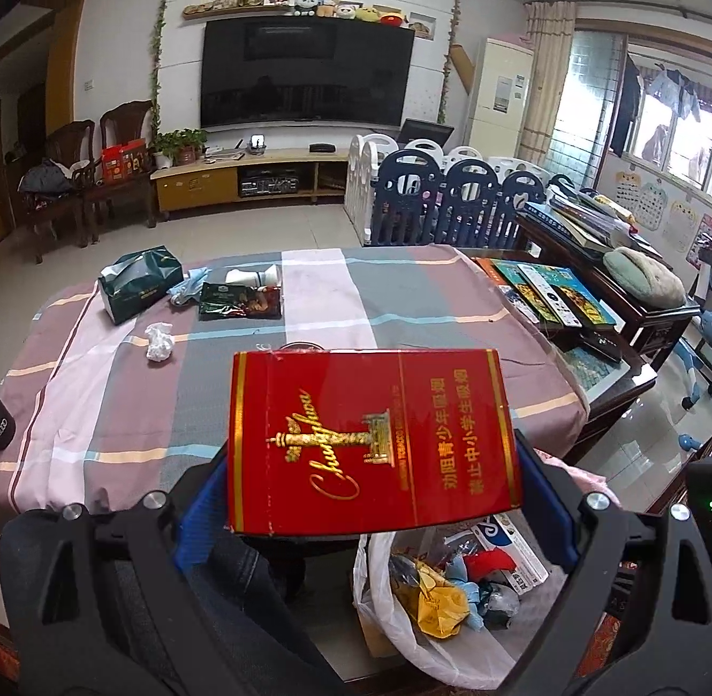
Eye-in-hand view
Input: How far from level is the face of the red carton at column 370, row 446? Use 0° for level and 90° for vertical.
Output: 23°
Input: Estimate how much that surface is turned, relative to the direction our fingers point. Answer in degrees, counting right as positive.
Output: 8
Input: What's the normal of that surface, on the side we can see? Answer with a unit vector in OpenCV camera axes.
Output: [0.07, -0.41, -0.91]
